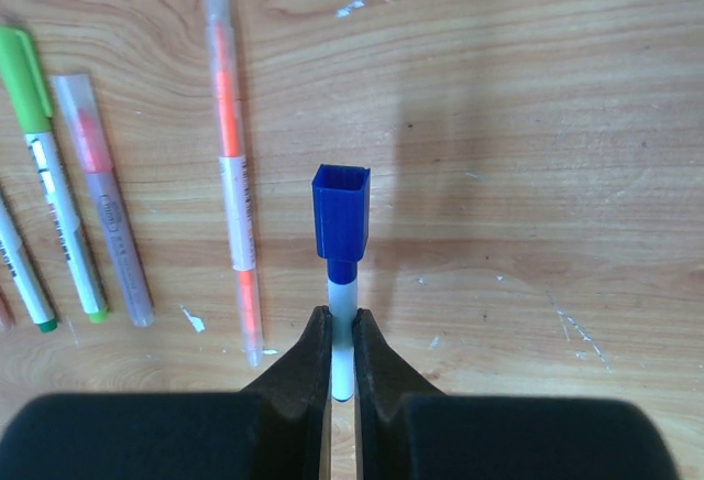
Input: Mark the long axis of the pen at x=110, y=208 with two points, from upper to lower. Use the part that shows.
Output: x=69, y=75 and x=146, y=326
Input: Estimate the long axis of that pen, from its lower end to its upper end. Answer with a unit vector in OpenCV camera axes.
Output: x=-0.04, y=-0.92, z=-0.40
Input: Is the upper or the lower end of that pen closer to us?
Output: the upper end
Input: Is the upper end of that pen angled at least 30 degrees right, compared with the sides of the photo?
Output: no
